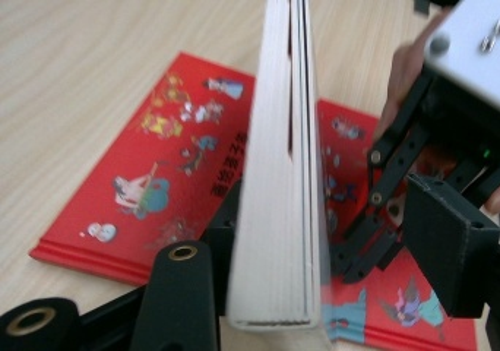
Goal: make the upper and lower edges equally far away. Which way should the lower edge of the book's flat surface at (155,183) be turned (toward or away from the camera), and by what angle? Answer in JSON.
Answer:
{"turn": "away", "degrees": 31}
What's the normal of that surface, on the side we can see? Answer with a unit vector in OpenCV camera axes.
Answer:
[0.08, -0.53, -0.84]
